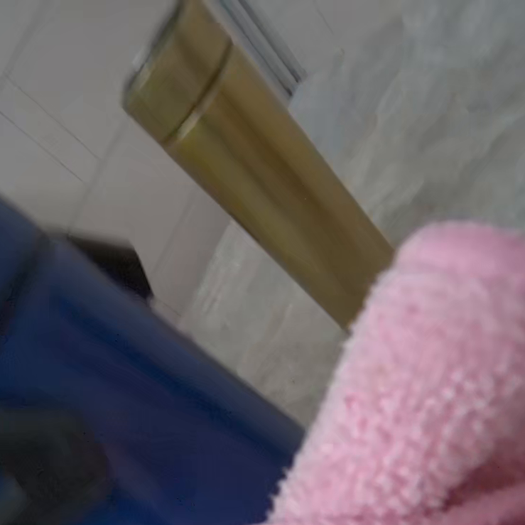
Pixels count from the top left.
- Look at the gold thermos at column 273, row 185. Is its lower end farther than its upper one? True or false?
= True.
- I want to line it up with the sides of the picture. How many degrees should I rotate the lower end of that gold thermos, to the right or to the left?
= Turn it 40° left.
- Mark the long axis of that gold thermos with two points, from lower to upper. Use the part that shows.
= column 372, row 303 and column 152, row 39
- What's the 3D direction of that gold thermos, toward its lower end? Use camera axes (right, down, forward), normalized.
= (0.67, 0.60, 0.43)
